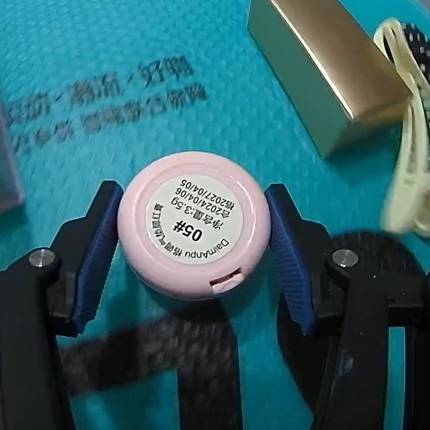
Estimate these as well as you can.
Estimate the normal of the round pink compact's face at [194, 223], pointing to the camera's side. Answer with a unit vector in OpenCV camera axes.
[0.12, -0.32, -0.94]
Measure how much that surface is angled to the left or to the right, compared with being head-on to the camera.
4° to the right
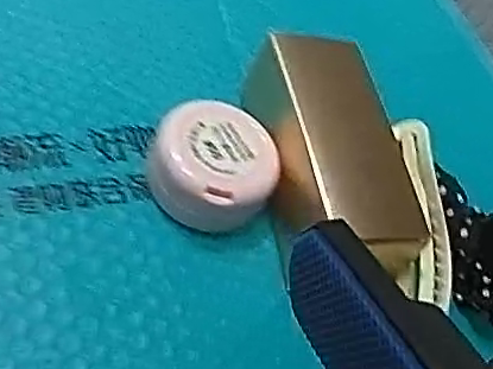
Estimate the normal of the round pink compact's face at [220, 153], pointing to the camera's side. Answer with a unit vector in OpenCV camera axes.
[0.39, -0.52, -0.76]
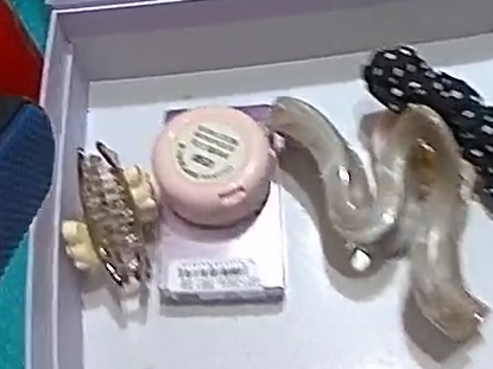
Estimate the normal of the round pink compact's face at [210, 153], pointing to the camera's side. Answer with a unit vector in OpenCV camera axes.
[-0.09, -0.45, -0.89]
